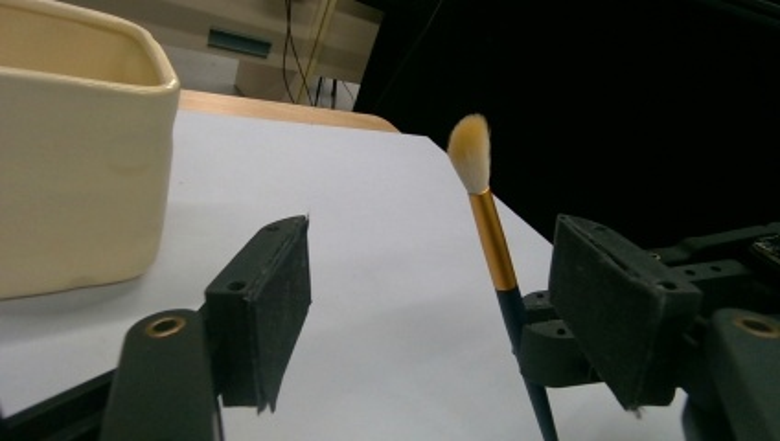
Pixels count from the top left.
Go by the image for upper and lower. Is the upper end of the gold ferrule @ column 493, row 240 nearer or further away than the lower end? nearer
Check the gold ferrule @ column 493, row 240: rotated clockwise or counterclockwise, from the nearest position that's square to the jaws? CCW
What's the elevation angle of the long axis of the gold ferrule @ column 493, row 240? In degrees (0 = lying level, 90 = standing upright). 47 deg
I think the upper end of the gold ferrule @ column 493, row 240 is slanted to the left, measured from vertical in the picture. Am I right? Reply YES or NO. YES
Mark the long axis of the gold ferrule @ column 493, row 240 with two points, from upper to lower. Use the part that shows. column 479, row 192 and column 508, row 289
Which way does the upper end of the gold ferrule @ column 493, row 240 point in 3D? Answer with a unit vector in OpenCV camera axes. x=-0.35, y=-0.84, z=-0.41
